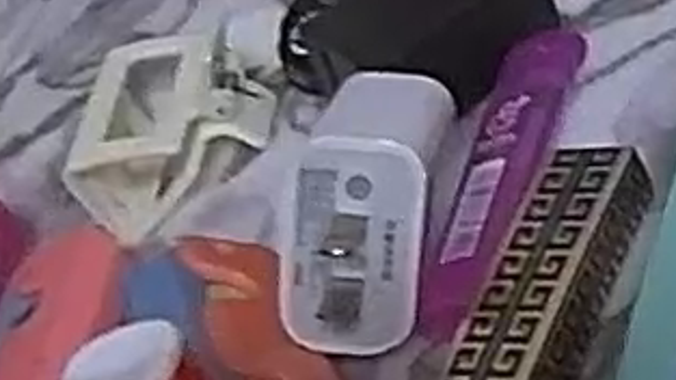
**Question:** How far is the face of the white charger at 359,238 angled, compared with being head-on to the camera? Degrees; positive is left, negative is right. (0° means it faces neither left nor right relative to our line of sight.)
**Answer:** 9

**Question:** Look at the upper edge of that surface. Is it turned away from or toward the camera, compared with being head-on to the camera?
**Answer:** toward

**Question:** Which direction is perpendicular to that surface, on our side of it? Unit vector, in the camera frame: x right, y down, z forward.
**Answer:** (-0.17, 0.33, -0.93)

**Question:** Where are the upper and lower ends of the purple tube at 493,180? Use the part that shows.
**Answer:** 561,24 and 433,339

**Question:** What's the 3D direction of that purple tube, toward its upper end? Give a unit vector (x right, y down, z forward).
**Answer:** (0.34, -0.72, 0.61)

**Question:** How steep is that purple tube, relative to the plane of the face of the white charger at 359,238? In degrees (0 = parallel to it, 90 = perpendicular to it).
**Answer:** 60°

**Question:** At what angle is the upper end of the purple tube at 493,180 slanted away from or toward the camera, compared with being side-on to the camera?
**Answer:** 41° away

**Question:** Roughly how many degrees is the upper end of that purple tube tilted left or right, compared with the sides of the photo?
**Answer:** 22° right

